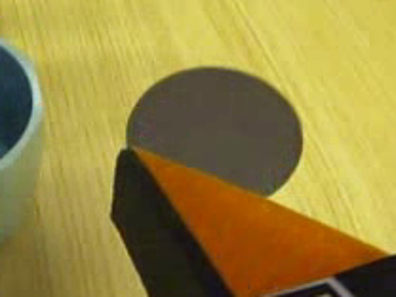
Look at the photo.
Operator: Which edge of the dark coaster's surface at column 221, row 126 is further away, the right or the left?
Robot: The right edge
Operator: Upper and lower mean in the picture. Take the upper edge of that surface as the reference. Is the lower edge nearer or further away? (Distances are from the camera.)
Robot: Nearer
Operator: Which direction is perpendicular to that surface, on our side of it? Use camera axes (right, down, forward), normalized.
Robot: [0.24, -0.40, -0.89]
